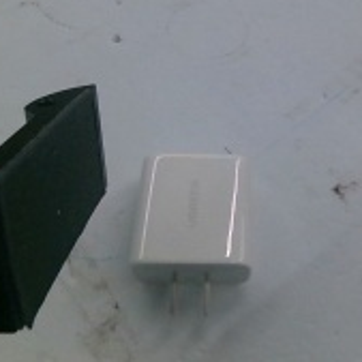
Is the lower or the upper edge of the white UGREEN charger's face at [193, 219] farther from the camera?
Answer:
Upper
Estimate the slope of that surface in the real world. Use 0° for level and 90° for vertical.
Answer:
1 deg
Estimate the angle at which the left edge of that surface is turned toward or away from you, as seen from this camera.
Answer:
3 deg away
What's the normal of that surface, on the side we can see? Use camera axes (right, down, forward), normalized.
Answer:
[-0.06, -0.49, -0.87]
